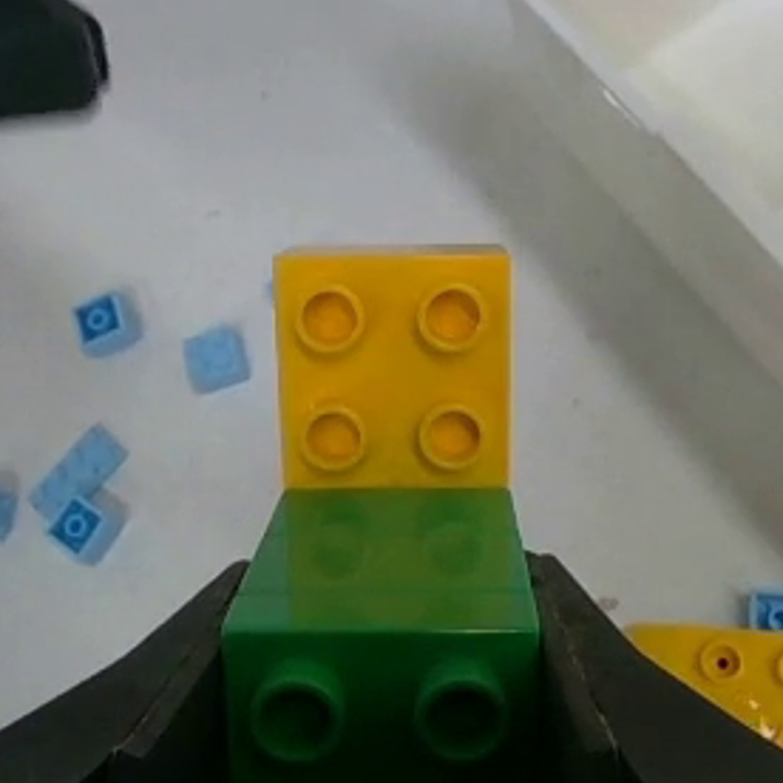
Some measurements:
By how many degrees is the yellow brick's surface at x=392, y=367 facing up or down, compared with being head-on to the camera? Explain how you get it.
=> Normal (right, down, forward): [-0.03, 0.07, -1.00]
Result: 3 deg down
